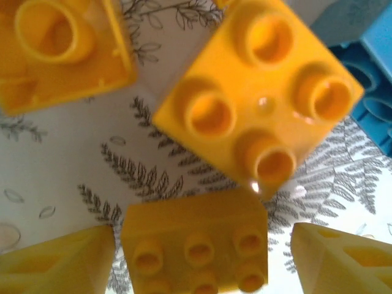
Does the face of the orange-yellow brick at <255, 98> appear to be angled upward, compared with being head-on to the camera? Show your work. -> Normal (right, down, forward): x=0.08, y=0.33, z=-0.94
Result: no
